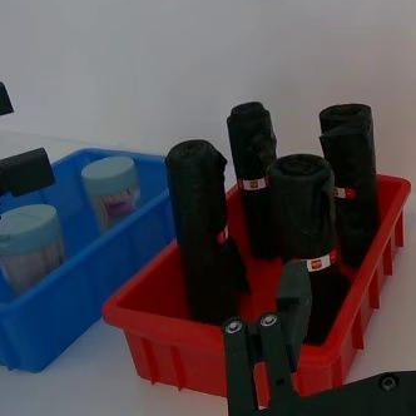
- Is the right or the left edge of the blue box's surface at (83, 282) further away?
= the right edge
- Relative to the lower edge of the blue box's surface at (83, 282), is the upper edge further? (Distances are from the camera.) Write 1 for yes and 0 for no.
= 0
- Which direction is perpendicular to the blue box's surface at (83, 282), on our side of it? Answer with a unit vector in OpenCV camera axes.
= (0.83, 0.20, -0.52)
